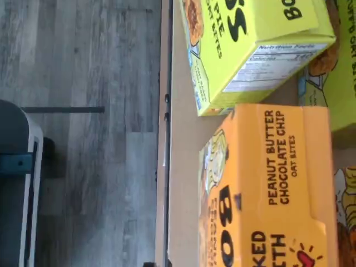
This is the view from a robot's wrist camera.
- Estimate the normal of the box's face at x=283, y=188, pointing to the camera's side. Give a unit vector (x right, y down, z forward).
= [0.03, -0.21, -0.98]
